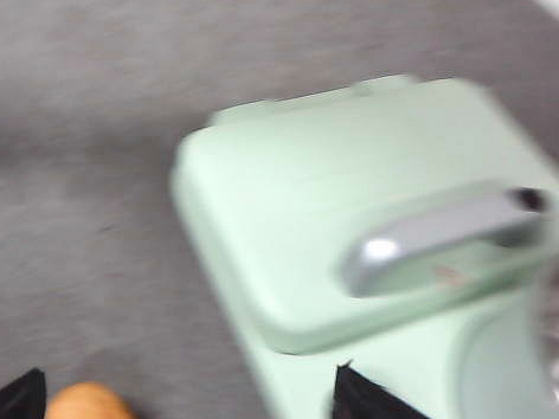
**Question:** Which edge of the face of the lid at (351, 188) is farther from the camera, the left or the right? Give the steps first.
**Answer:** Normal (right, down, forward): x=0.22, y=-0.60, z=-0.77
Result: Right

